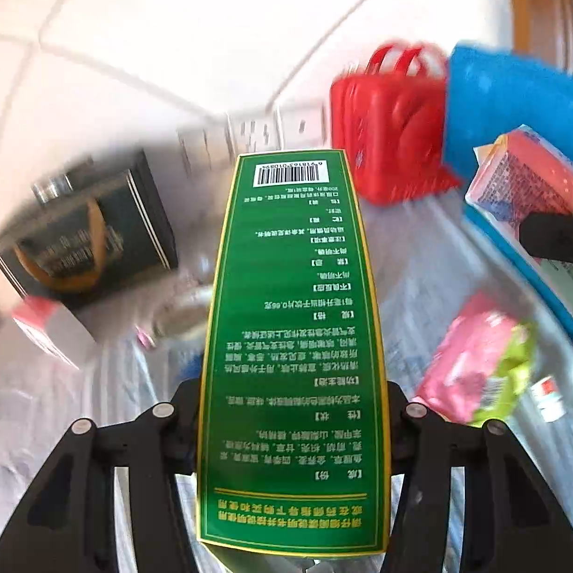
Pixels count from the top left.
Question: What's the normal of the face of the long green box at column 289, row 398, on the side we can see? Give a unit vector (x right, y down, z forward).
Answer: (-0.10, -0.51, -0.85)

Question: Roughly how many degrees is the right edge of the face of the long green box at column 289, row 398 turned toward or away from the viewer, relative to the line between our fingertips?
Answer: 6 degrees toward

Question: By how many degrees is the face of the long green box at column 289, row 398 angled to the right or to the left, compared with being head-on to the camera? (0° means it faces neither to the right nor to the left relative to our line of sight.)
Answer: 5 degrees left

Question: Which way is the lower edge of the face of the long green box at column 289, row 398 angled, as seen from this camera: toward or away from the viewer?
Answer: toward

